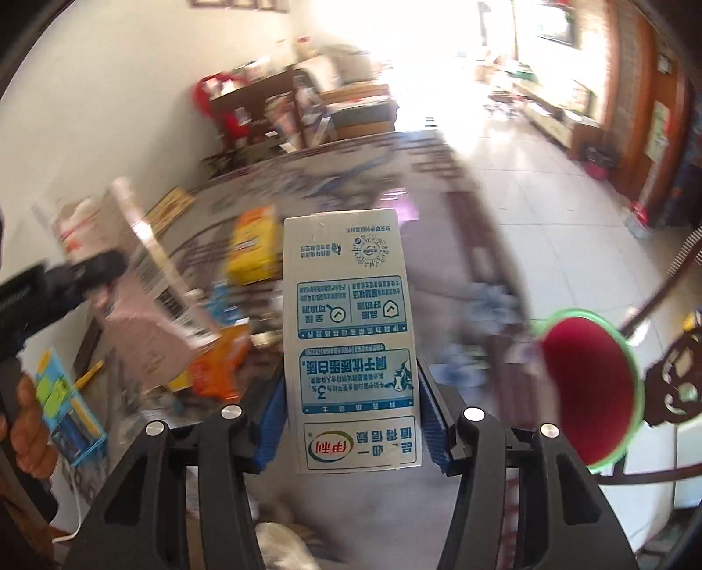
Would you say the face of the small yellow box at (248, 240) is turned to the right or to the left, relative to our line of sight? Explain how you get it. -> Normal (right, down, forward): [-0.21, -0.58, -0.79]
Result: Left
